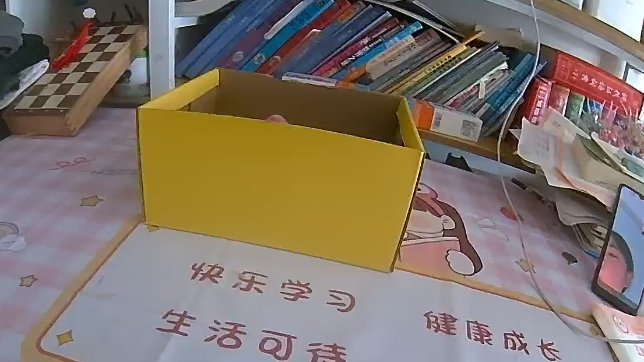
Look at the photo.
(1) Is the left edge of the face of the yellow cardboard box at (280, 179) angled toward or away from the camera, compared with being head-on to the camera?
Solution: away from the camera
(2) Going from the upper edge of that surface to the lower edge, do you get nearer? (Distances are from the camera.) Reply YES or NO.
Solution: NO
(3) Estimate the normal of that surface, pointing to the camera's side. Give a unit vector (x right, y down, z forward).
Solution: x=-0.11, y=0.40, z=-0.91
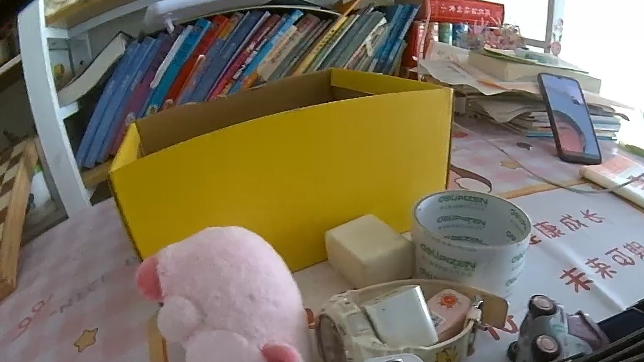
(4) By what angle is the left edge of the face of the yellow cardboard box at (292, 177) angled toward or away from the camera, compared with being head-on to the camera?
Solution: toward the camera by 19°
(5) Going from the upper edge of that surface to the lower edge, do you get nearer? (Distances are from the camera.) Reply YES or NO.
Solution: NO
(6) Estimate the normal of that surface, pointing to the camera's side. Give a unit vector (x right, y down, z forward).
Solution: x=0.37, y=0.33, z=-0.87
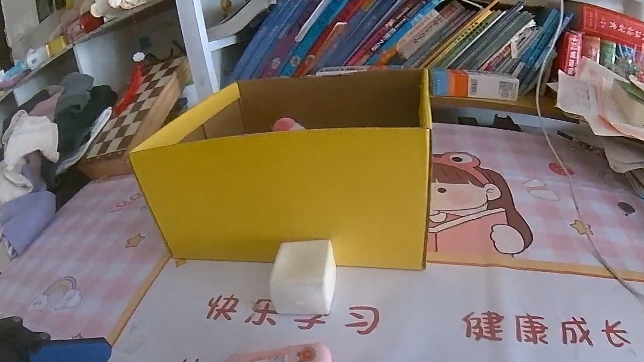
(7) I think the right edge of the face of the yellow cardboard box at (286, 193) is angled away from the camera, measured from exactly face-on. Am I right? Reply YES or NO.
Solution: NO
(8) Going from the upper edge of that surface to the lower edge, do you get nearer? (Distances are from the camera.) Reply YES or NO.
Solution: NO
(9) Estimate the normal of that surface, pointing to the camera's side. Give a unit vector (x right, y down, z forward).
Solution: x=-0.23, y=0.49, z=-0.84
